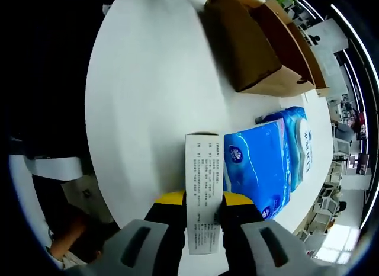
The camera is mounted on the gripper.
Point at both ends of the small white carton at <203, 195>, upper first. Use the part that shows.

<203, 134> and <203, 254>

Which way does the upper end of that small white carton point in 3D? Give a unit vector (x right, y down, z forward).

[0.00, -0.99, 0.13]

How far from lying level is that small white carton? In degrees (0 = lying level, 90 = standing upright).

4°

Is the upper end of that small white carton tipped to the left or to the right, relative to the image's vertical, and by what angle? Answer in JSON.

{"direction": "none", "degrees": 0}

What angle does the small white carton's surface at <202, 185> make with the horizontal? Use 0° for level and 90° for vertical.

18°

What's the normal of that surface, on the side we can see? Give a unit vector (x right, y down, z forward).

[-0.04, -0.12, -0.99]

